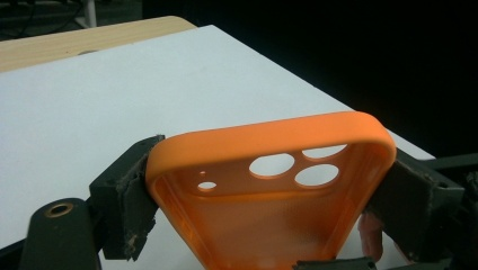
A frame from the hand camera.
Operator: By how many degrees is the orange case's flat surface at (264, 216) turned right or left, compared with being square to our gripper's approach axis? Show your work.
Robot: Normal (right, down, forward): (0.06, 0.62, -0.78)
Fingers: (0.00, -0.30, 0.95)
Result: 4 degrees right
